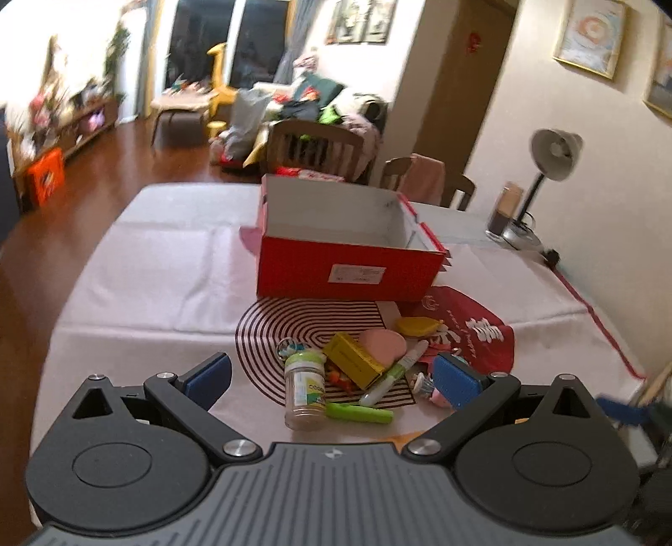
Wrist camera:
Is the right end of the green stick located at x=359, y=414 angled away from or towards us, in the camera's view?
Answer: Away
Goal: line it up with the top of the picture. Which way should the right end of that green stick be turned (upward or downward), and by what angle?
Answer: Turn it up by 7 degrees
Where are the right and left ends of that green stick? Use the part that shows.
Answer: x=393, y=418 and x=325, y=409
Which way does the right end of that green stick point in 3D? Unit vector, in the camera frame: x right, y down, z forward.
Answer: [0.98, 0.20, 0.07]
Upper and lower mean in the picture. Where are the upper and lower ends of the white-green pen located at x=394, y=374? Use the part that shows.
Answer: x=426, y=340 and x=361, y=406
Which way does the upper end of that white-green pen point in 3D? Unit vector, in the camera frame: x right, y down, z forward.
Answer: [0.67, -0.36, 0.65]
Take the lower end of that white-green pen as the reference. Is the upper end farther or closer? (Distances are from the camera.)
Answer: Farther
